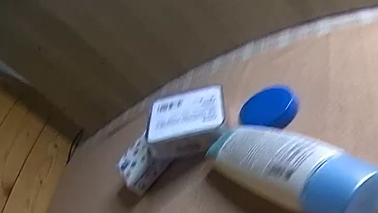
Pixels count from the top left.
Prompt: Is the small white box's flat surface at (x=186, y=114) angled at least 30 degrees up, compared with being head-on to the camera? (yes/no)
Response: Yes.

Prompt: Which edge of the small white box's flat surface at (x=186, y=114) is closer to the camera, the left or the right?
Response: Right.

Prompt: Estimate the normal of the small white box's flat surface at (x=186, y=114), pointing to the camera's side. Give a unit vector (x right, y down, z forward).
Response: [-0.27, -0.79, -0.55]

